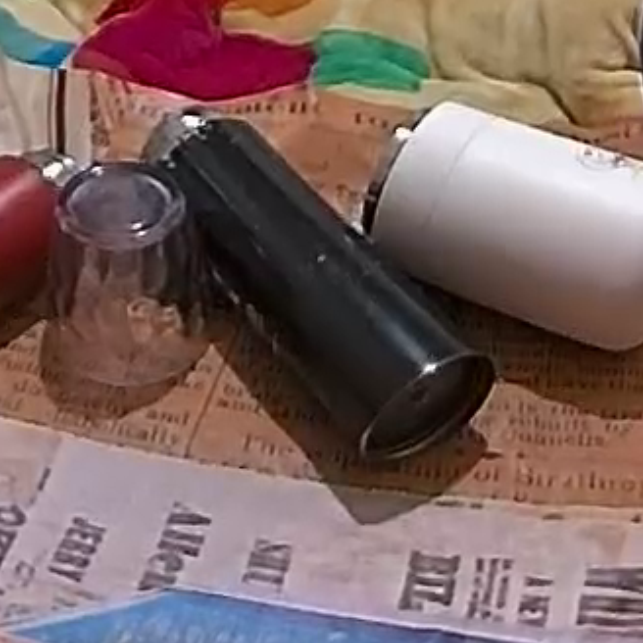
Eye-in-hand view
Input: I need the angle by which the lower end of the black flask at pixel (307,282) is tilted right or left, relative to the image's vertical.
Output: Right by 39 degrees.
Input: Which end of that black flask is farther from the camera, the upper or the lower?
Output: Upper.
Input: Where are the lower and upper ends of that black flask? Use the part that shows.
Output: (445,447) and (172,110)
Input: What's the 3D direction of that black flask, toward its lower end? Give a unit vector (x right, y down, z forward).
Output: (0.51, 0.67, -0.53)
